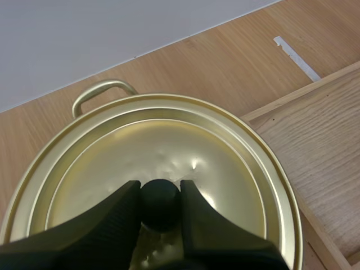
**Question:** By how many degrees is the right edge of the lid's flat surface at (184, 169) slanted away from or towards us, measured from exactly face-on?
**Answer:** 0 degrees

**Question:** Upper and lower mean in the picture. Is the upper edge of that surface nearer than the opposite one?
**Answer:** no

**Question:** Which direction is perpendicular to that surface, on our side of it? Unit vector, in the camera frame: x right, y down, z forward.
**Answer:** x=-0.03, y=-0.38, z=-0.92

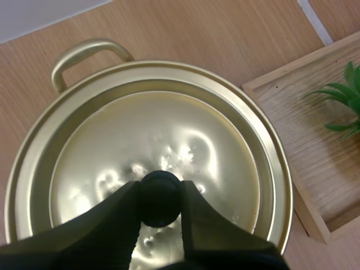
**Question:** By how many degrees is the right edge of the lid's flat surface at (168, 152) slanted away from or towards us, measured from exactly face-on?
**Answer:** away by 1 degree

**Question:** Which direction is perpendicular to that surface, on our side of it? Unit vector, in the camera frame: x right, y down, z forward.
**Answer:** x=0.06, y=-0.05, z=-1.00

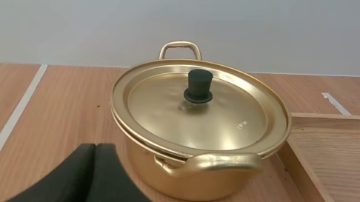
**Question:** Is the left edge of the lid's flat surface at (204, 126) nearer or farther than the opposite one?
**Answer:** nearer

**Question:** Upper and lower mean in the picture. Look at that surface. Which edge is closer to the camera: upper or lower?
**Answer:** lower

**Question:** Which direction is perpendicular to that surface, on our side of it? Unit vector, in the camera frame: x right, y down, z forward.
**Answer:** x=0.13, y=-0.81, z=-0.57

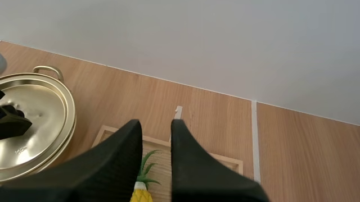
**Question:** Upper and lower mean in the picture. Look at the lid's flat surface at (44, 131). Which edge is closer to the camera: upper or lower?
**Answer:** lower

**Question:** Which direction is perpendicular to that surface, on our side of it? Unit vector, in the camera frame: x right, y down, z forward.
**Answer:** x=0.17, y=-0.51, z=-0.84

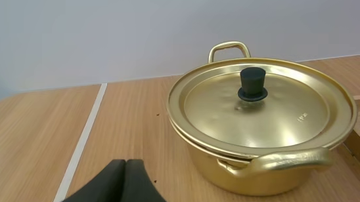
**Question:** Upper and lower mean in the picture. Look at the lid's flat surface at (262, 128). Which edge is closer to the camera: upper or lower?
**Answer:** lower

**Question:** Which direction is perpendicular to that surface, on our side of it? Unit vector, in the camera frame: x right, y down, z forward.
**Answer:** x=-0.10, y=-0.81, z=-0.57

